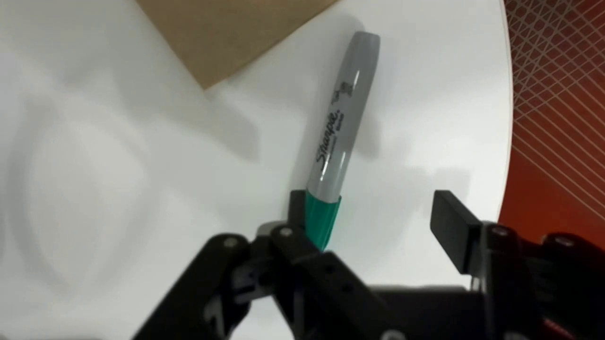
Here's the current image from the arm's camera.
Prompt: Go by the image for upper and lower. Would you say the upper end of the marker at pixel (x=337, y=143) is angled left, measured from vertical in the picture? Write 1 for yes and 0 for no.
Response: 0

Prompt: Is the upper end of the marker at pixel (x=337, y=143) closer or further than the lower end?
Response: Closer

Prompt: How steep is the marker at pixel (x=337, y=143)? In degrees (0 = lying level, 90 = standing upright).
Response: 9°

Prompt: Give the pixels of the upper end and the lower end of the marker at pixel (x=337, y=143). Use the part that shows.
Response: (x=367, y=32) and (x=309, y=246)

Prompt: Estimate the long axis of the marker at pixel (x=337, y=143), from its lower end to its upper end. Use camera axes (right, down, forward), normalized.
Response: (0.23, -0.93, -0.27)

